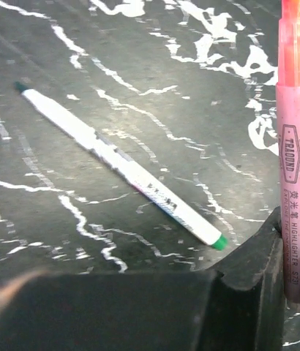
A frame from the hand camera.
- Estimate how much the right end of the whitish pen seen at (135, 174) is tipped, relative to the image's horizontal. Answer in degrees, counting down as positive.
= 39
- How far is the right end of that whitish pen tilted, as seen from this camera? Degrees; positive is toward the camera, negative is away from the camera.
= 2
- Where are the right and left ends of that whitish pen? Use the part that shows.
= (225, 246) and (17, 81)
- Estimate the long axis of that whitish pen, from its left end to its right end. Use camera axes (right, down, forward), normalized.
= x=0.75, y=0.67, z=0.00
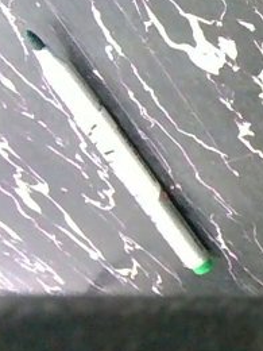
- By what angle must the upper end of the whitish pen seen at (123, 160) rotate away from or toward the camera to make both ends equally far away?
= turn it 31 deg away from the camera
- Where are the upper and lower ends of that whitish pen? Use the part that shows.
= (28, 30) and (205, 273)
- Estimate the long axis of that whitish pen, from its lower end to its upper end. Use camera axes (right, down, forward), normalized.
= x=-0.44, y=-0.73, z=-0.52
